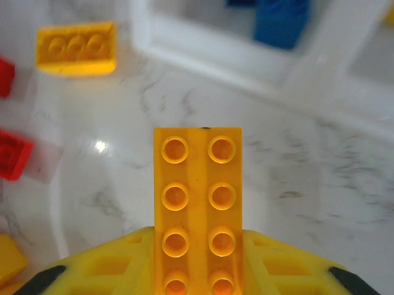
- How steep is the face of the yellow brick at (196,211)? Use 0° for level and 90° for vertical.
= 10 deg
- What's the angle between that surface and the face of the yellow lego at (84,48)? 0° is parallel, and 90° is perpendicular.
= 11 deg
